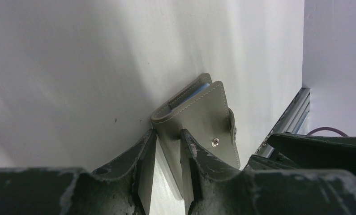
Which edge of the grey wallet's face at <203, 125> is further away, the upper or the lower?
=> Lower
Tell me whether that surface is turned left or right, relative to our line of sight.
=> Right
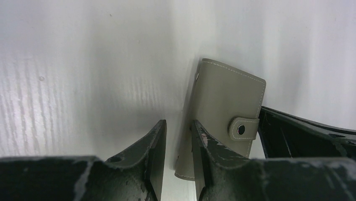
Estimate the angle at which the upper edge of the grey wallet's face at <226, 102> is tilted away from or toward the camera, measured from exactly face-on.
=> 10° toward
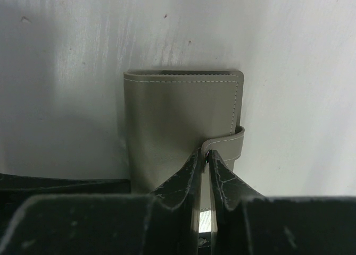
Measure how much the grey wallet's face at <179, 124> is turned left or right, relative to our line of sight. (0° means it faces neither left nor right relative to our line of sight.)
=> 11° right
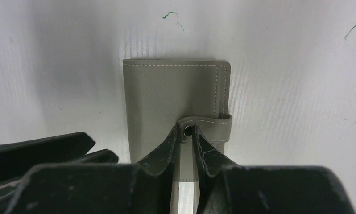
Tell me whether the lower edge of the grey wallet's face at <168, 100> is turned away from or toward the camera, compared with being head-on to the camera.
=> Away
